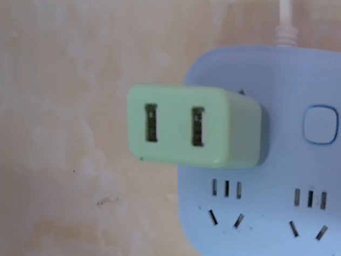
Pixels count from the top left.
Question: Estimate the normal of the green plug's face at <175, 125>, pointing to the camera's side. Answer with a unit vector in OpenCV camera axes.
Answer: (-0.53, -0.04, -0.85)

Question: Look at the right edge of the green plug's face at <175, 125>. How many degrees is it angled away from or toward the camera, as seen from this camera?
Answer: 31 deg toward.

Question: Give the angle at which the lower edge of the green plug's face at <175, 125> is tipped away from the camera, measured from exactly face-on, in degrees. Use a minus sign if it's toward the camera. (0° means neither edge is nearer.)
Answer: -3

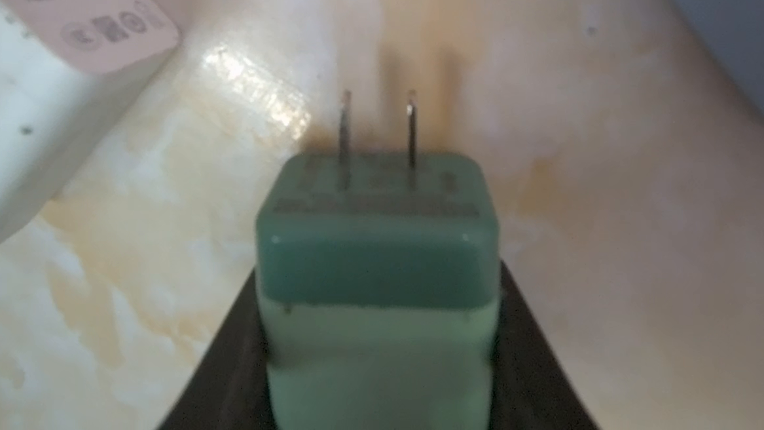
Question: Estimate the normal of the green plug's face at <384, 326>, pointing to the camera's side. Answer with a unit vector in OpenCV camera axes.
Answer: (-0.05, 0.48, -0.87)

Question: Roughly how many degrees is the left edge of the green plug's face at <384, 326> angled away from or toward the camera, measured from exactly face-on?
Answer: 4 deg away.

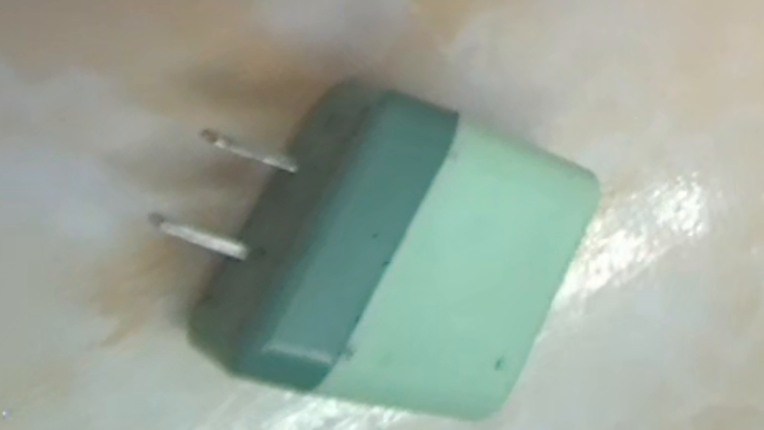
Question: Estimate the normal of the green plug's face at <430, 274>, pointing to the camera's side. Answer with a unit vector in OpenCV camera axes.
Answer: (0.39, 0.22, -0.90)

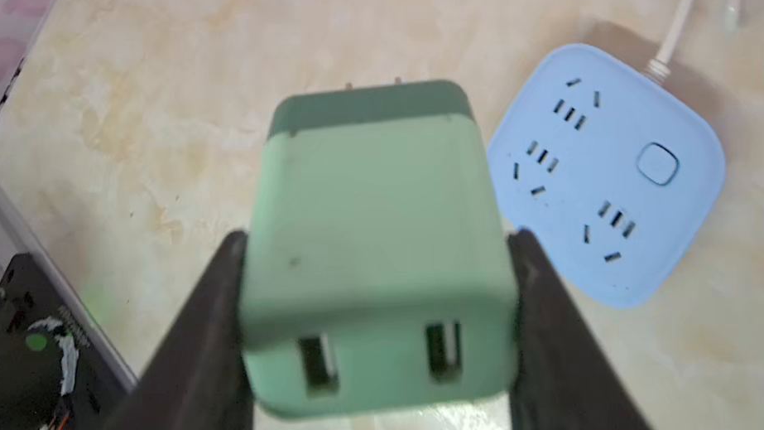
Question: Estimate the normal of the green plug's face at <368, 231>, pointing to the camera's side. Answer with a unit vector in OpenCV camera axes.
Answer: (-0.07, -0.61, -0.79)

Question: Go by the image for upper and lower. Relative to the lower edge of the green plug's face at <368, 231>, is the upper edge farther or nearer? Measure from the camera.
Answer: Farther.

